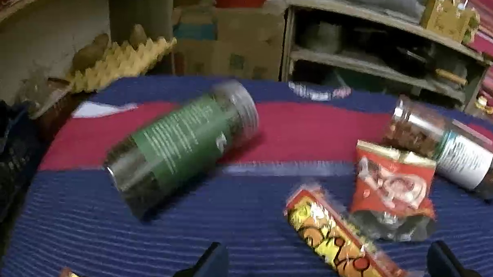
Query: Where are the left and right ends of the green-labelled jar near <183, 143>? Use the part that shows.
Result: <119, 193> and <252, 99>
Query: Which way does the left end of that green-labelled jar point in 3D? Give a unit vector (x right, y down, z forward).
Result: [-0.71, 0.50, -0.50]
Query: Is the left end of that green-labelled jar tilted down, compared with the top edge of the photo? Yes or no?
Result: yes
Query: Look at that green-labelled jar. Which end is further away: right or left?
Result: the right end
